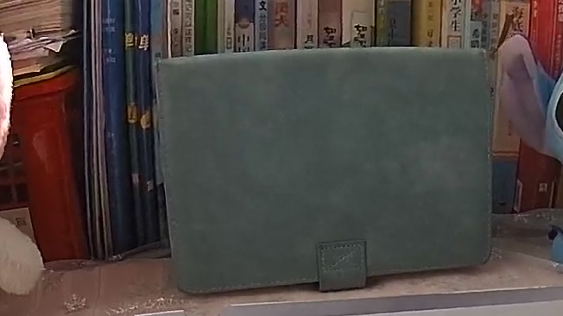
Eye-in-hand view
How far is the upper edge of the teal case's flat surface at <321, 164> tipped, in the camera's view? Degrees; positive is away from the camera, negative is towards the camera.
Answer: -4
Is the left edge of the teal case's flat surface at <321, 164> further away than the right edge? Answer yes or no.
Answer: no
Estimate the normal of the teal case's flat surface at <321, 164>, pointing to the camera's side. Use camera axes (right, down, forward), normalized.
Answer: [0.14, 0.05, -0.99]
